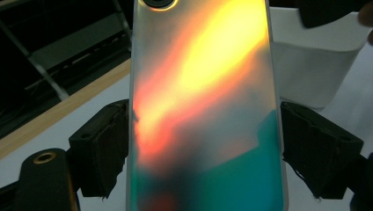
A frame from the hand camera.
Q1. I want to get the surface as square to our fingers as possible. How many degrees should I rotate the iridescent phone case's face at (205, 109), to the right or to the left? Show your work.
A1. Normal (right, down, forward): (0.00, -0.10, -0.99)
Fingers: (0.00, -0.30, 0.95)
Result: 0°

